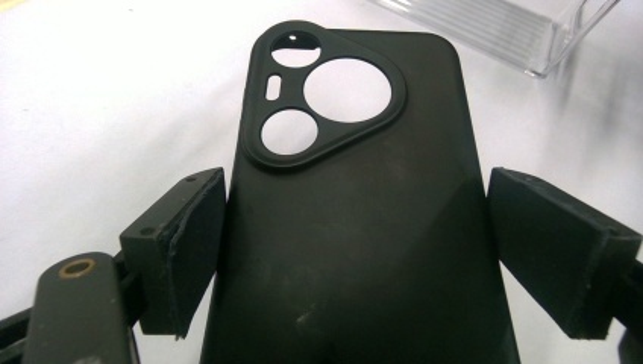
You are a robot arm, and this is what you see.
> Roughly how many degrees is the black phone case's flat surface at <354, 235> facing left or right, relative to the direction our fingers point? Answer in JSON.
{"direction": "left", "degrees": 2}
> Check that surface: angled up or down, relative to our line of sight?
up
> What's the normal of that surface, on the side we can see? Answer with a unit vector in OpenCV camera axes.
(-0.03, -0.36, -0.93)
